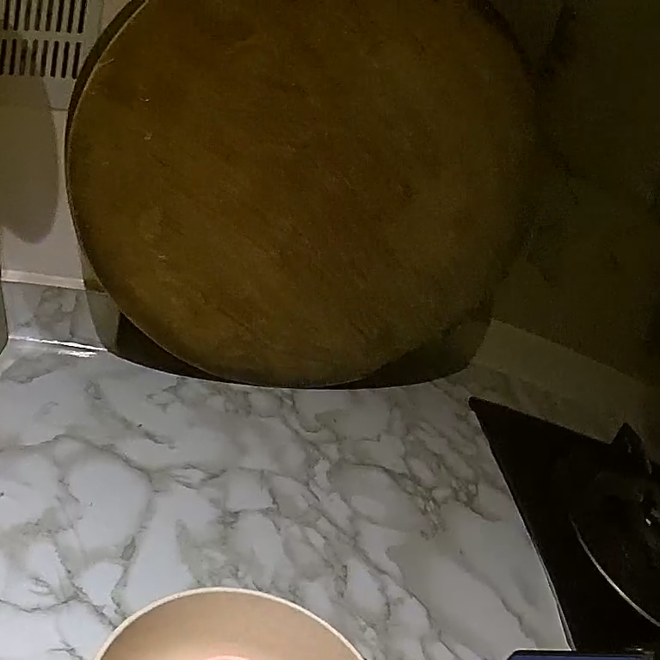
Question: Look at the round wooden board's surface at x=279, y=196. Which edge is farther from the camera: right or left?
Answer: right

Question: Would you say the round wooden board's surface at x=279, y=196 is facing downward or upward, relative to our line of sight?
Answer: down

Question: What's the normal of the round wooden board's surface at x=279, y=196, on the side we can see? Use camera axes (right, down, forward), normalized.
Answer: (0.38, 0.53, -0.76)

